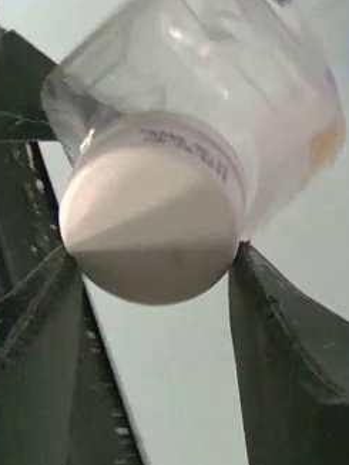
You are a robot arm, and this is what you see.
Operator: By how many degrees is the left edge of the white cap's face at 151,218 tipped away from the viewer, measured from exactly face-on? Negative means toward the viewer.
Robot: 5
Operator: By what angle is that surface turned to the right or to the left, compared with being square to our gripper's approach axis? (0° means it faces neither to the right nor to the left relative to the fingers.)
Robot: 5° left
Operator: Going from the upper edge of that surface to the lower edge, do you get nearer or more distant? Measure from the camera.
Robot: more distant
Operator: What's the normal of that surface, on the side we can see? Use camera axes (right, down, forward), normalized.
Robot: [-0.05, 0.35, -0.93]
